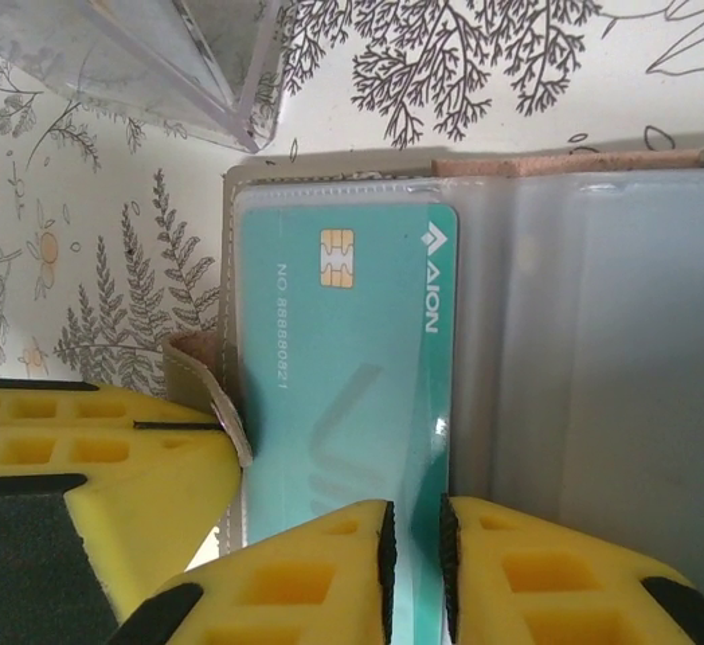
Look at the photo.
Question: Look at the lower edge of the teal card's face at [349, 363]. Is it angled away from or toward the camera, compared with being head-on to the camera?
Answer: Away.

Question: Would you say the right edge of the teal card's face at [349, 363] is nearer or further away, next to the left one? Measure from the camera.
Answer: Nearer.

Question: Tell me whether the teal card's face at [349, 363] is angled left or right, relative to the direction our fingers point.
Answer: Left.

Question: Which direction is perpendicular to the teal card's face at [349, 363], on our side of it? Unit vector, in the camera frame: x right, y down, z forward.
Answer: (-0.66, 0.10, -0.75)

